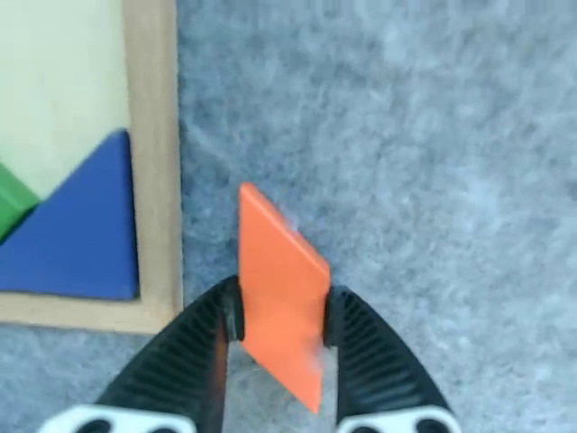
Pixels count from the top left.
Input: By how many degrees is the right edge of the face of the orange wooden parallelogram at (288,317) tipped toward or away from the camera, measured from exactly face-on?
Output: toward the camera by 6 degrees
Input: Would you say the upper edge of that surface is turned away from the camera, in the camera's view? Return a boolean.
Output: false
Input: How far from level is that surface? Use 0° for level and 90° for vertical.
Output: 3 degrees
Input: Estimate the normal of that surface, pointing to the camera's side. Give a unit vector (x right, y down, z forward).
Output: x=-0.09, y=0.34, z=-0.94
